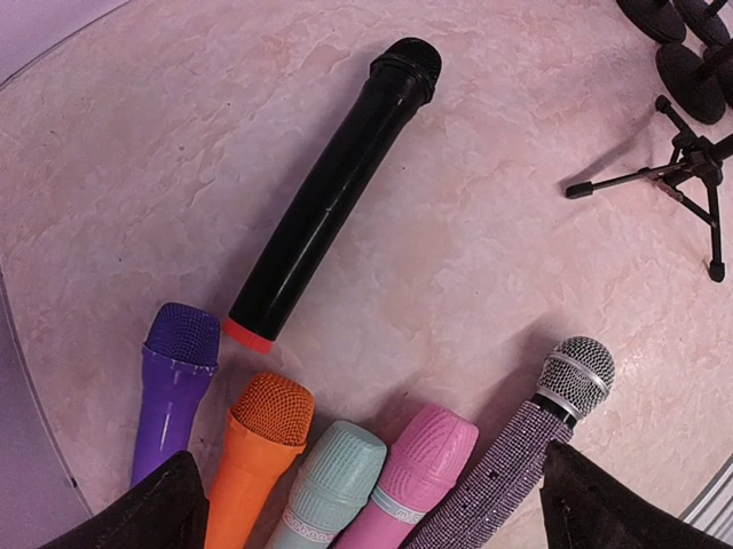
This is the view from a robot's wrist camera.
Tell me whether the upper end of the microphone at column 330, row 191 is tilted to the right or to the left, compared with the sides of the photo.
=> Right
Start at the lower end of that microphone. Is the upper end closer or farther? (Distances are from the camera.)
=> Farther
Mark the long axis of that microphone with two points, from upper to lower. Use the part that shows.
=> column 424, row 41 and column 245, row 346
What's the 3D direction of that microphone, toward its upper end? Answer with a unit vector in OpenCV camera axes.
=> x=0.47, y=-0.88, z=0.12
